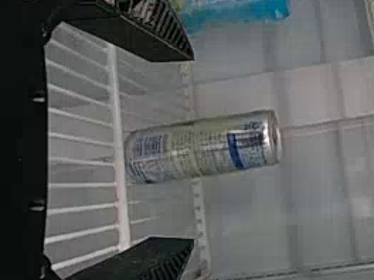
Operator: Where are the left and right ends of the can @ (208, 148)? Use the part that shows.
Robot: (125, 163) and (280, 135)
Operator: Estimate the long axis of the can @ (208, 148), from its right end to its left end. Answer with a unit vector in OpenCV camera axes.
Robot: [-0.91, 0.18, 0.37]
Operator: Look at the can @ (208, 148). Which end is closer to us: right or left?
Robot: right
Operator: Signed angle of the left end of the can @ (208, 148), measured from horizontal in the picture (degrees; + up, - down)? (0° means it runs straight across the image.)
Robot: -10
